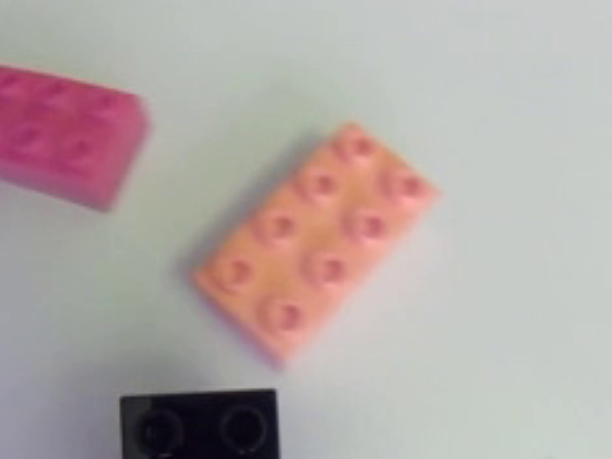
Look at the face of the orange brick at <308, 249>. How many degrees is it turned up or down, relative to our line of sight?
up by 20°

